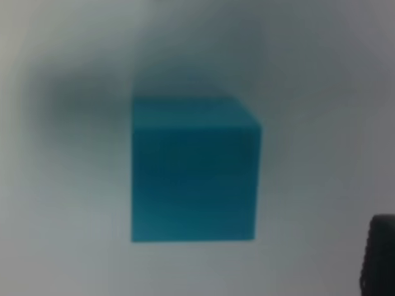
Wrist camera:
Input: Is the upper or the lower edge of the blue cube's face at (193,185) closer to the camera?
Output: upper
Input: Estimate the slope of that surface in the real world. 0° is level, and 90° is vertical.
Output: 1°
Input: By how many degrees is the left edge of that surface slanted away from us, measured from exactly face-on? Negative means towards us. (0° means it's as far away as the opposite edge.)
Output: -9
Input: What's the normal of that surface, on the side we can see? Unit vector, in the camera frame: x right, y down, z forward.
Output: [0.16, 0.25, -0.96]
